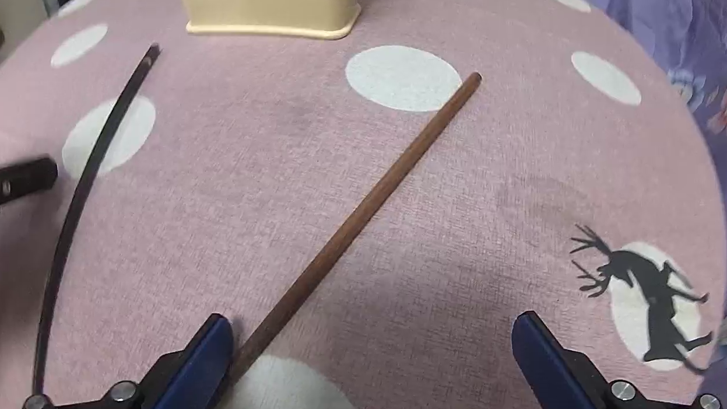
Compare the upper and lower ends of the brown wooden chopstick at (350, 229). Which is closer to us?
Lower.
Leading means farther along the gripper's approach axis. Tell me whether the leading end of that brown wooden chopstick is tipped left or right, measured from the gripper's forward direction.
Right.
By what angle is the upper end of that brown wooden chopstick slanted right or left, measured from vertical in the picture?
Right by 39 degrees.
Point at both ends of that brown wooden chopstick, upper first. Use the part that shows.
(479, 74) and (224, 384)
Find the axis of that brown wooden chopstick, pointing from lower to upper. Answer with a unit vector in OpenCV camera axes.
x=0.56, y=-0.67, z=0.49
